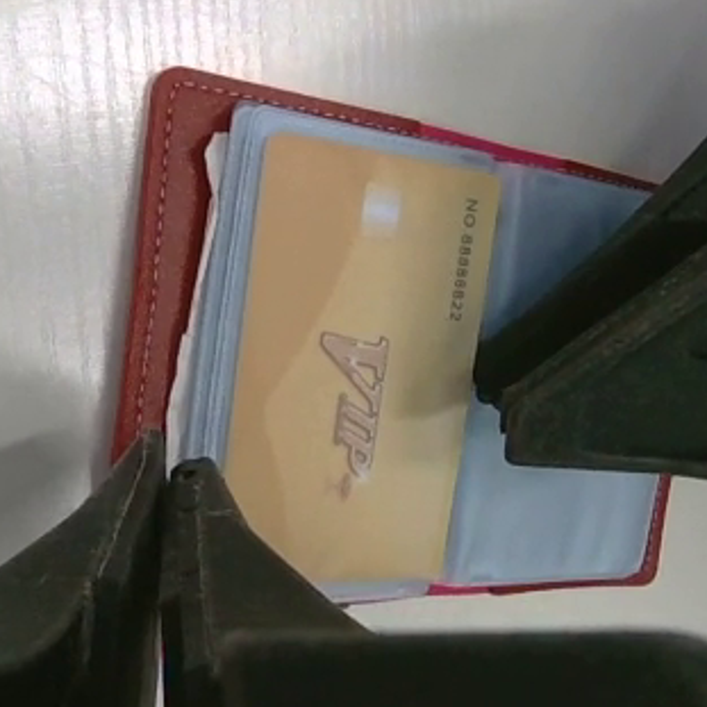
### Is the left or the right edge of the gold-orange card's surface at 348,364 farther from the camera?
The right edge.

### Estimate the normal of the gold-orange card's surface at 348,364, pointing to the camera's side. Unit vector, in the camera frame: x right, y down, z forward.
(0.55, 0.11, -0.83)

